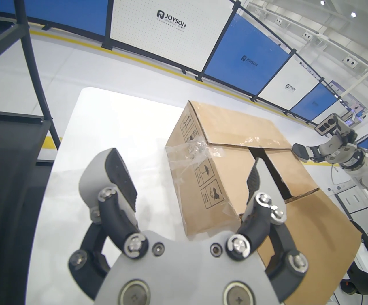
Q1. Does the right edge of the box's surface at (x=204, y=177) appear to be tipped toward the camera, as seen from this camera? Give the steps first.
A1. Normal (right, down, forward): x=-0.88, y=-0.04, z=-0.48
Result: yes

